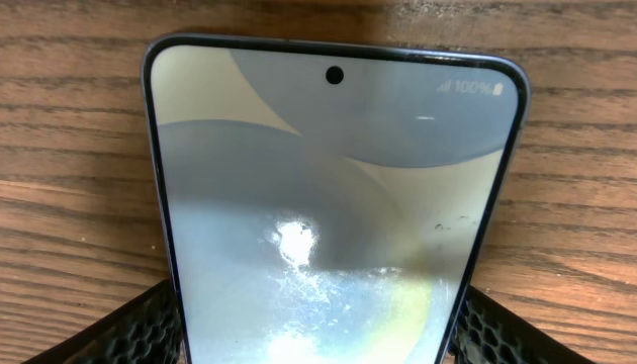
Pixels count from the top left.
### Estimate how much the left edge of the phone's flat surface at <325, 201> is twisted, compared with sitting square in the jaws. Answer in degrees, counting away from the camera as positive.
1

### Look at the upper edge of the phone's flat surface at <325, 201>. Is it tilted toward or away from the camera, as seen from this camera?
Toward.

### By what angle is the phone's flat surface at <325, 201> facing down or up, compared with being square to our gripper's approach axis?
Up by 4°.

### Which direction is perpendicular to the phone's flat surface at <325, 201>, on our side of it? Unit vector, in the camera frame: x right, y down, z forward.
(-0.03, 0.38, -0.93)

